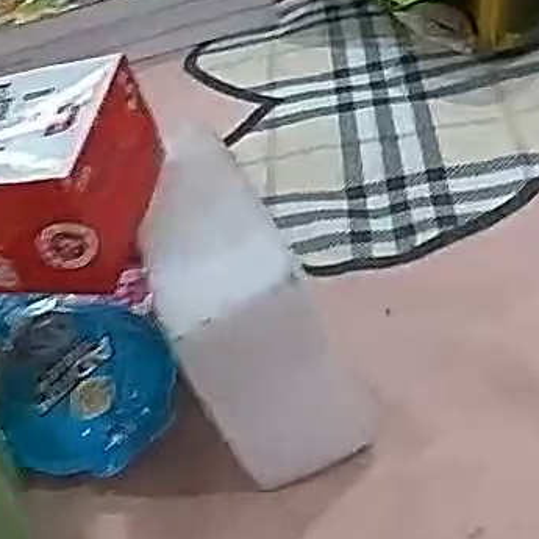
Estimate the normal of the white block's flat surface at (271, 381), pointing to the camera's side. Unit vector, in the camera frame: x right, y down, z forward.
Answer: (0.28, 0.45, -0.85)
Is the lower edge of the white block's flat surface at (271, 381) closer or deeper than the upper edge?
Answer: Deeper
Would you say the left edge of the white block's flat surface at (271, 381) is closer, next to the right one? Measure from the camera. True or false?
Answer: True
